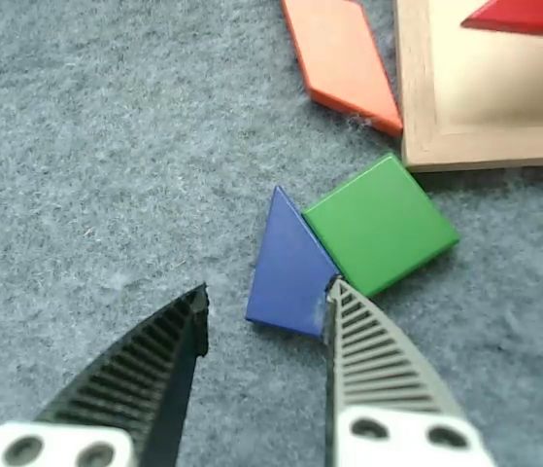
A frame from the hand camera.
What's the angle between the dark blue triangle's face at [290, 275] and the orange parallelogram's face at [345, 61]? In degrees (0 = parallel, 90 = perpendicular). 4°.
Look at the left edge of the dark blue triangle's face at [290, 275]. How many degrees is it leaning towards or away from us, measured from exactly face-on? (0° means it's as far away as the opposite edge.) 8° away.
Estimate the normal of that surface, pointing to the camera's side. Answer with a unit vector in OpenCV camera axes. (-0.18, -0.16, -0.97)
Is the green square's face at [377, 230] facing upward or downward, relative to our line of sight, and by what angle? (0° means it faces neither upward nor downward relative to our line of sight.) 11° up.
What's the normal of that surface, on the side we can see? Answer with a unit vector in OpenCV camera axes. (-0.13, -0.18, -0.98)
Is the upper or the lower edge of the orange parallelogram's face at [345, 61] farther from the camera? Upper.
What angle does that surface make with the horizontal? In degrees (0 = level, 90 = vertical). 3°.
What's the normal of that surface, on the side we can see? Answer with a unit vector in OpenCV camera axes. (-0.11, -0.18, -0.98)
